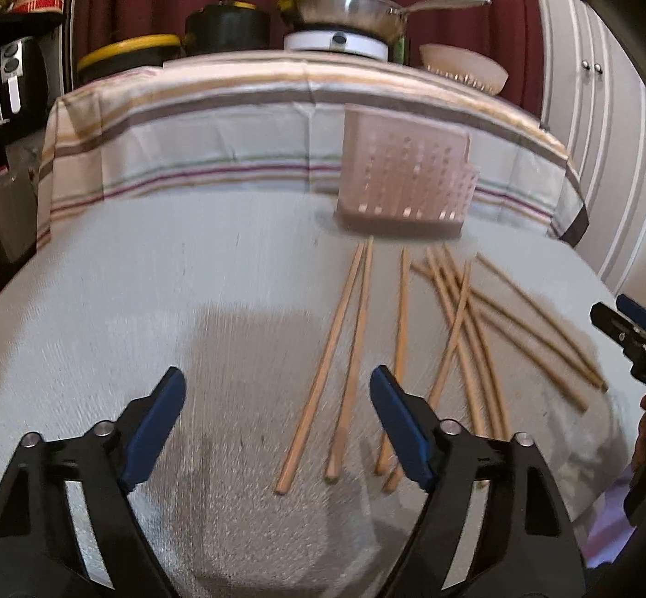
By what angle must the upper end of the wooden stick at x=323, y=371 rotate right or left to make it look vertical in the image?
turn it left by 18 degrees

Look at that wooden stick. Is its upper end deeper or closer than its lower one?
deeper

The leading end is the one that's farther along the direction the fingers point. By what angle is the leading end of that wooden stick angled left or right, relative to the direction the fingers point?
right by 23 degrees

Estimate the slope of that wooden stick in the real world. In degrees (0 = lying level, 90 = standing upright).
0 degrees

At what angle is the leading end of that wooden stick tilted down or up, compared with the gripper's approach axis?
up by 26 degrees

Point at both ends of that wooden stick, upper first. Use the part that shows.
x=359, y=243 and x=278, y=494

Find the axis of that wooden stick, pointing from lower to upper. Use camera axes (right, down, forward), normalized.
(0.23, -0.62, 0.75)

